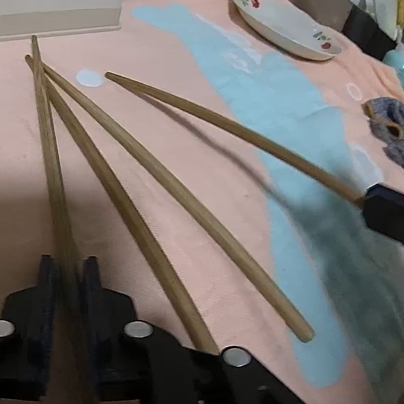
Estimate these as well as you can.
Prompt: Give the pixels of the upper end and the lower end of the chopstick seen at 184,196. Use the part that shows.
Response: 41,64 and 310,340

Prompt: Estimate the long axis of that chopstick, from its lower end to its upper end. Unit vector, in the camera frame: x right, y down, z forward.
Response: x=-0.70, y=-0.69, z=0.16

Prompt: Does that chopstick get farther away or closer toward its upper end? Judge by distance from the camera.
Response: farther away

